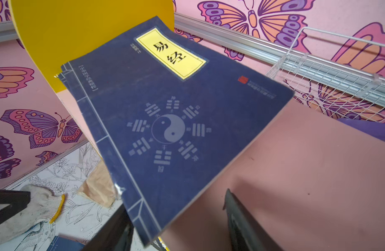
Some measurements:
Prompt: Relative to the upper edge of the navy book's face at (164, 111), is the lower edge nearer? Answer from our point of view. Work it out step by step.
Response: Normal (right, down, forward): x=0.01, y=-0.54, z=-0.84
Result: yes

